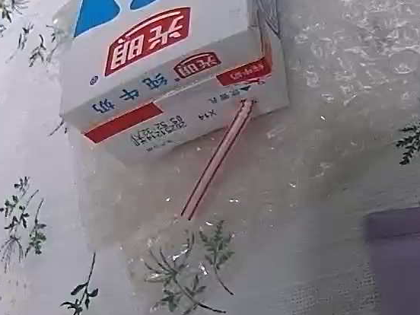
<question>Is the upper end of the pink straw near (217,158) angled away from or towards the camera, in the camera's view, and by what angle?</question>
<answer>towards the camera by 13 degrees</answer>
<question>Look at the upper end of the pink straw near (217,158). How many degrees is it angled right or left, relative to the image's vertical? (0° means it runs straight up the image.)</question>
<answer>right by 30 degrees</answer>
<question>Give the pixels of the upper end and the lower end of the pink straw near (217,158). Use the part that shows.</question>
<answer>(253,100) and (185,217)</answer>
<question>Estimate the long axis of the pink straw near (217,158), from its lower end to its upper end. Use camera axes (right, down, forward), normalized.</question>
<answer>x=0.49, y=-0.84, z=-0.22</answer>
